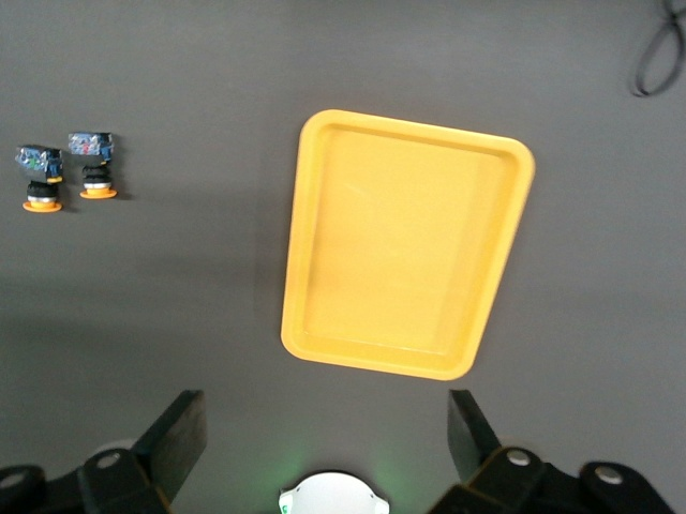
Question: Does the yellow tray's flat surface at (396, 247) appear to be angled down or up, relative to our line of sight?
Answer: down

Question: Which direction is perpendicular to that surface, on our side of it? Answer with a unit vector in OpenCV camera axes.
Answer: (-0.04, 0.37, -0.93)

